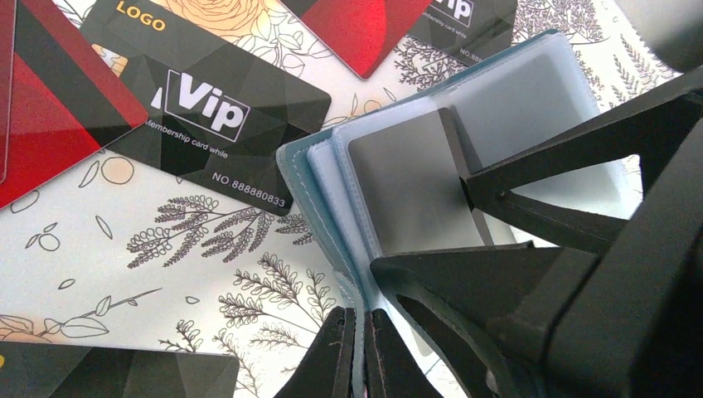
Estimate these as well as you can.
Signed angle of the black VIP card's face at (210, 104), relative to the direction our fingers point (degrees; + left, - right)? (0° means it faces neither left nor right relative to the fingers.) -27
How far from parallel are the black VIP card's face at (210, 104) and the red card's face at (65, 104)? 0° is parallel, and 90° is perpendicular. 1 degree
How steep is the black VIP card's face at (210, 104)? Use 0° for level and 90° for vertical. 0 degrees
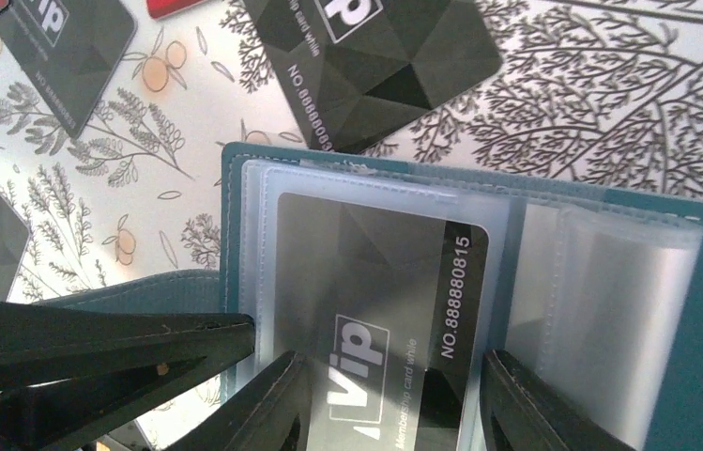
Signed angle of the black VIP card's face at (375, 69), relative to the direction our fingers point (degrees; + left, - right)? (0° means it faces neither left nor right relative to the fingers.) 21
